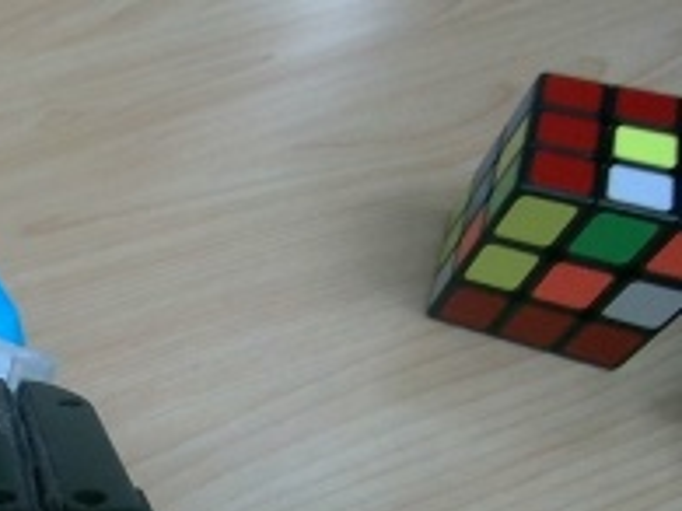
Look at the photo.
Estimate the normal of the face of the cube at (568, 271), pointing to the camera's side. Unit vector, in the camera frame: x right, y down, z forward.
x=-0.16, y=0.63, z=-0.76
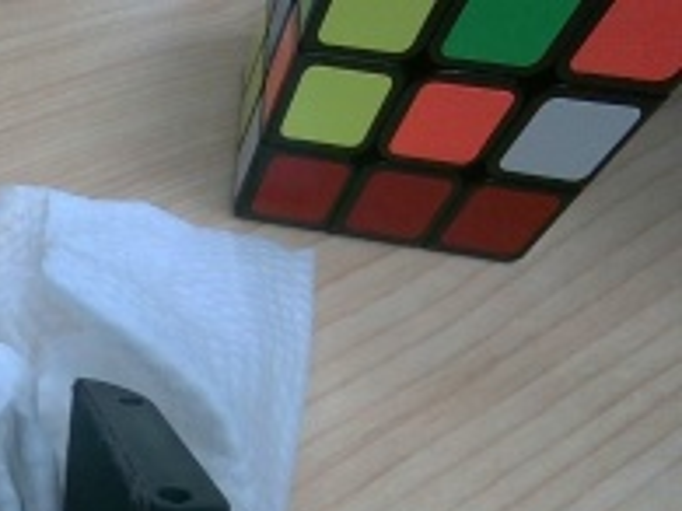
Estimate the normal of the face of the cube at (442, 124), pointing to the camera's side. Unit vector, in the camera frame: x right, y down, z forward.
x=0.03, y=0.70, z=-0.72
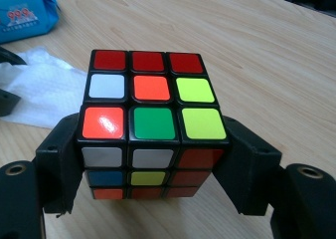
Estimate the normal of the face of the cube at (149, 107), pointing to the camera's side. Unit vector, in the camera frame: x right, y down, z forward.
x=0.20, y=-0.60, z=-0.77
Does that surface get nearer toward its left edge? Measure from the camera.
yep
